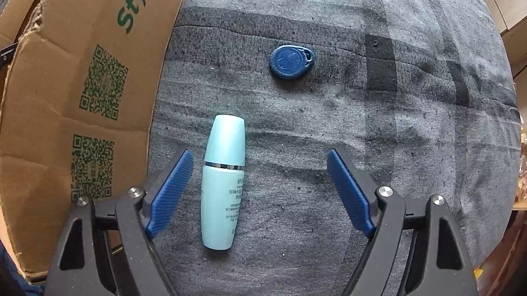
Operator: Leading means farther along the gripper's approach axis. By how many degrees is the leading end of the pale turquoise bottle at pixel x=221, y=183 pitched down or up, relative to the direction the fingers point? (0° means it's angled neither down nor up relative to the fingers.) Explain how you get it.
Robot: Ends: upper x=229, y=115; lower x=216, y=249
Axis, lower to upper (right, down, forward): [0.09, -0.99, 0.07]
Fingers: [-0.01, -0.49, 0.87]
Result: 56 degrees up.
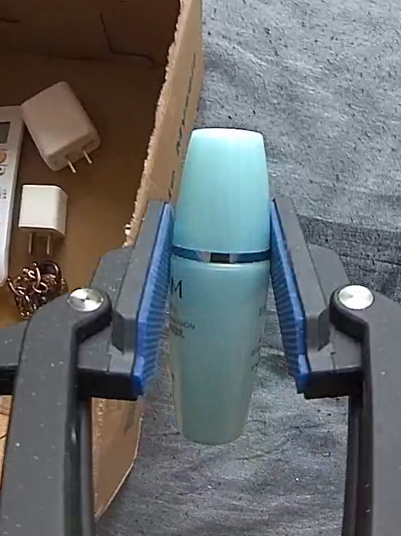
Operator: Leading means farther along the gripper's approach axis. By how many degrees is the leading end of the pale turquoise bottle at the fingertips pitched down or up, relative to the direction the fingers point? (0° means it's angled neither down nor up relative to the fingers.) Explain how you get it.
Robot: Ends: upper x=229, y=129; lower x=209, y=444
Axis, lower to upper (right, down, forward): [0.06, -0.98, -0.21]
Fingers: [0.04, -0.60, 0.80]
Result: 66 degrees up.
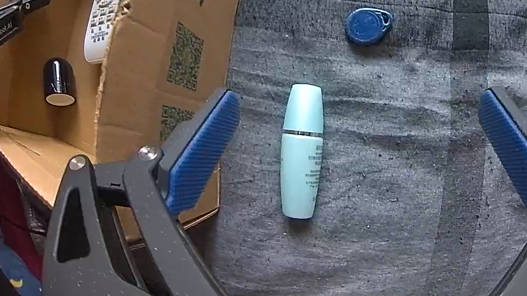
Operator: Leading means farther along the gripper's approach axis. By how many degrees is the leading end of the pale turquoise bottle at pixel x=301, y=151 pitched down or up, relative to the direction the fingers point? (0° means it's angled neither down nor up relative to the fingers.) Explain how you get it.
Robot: Ends: upper x=308, y=84; lower x=295, y=218
Axis, lower to upper (right, down, forward): [0.13, -0.99, -0.06]
Fingers: [0.28, -0.67, 0.69]
Result: 49 degrees up.
